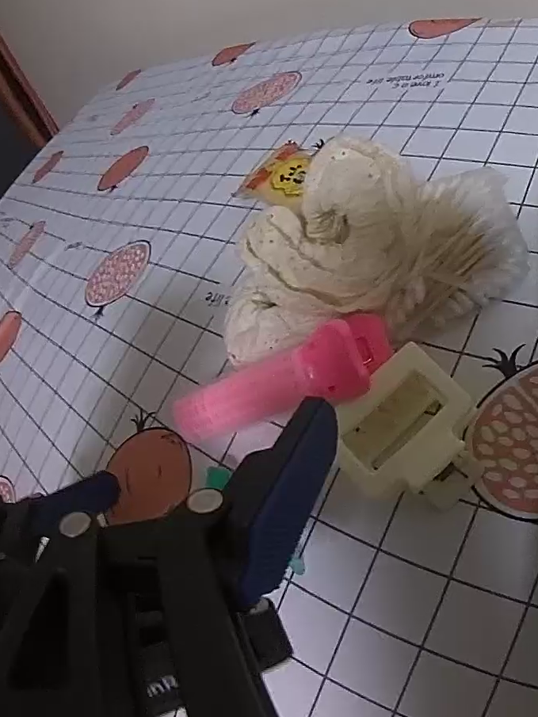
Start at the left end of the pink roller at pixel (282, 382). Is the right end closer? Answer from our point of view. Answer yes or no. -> yes
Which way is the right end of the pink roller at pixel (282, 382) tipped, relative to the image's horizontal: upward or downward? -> upward
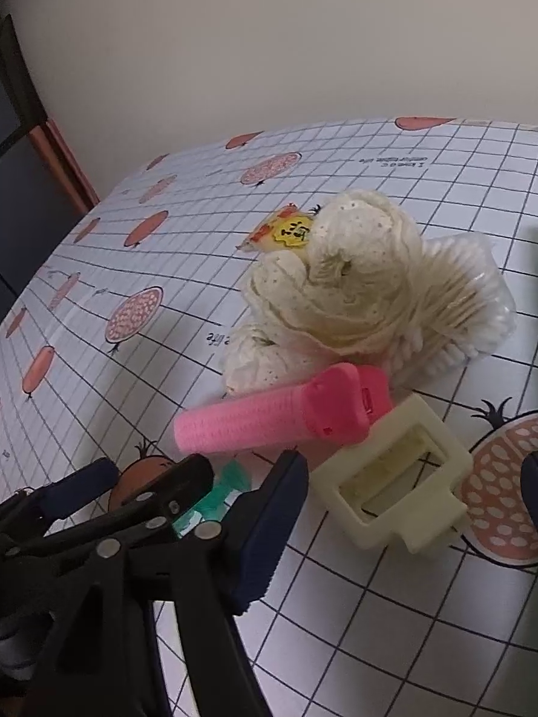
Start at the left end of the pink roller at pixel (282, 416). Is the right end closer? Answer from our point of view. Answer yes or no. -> yes
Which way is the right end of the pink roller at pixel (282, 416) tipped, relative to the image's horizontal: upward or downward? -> upward
